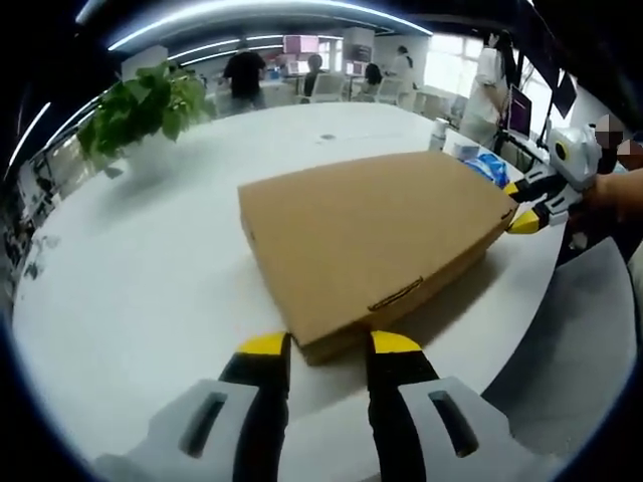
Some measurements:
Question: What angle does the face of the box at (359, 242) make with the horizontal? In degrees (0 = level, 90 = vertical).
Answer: 1°

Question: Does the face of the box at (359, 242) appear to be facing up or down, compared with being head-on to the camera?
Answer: Up

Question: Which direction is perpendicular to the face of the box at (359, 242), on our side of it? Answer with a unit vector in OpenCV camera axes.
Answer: [0.01, -0.67, -0.74]

